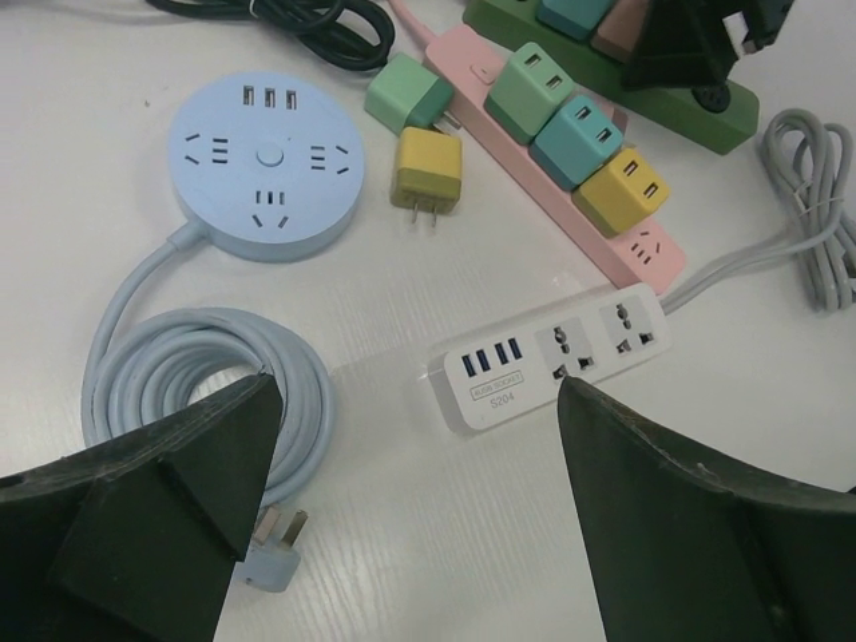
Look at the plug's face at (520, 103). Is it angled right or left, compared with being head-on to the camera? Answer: left
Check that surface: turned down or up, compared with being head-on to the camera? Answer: down
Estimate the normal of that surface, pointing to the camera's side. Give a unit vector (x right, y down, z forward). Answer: [-0.66, 0.64, -0.38]
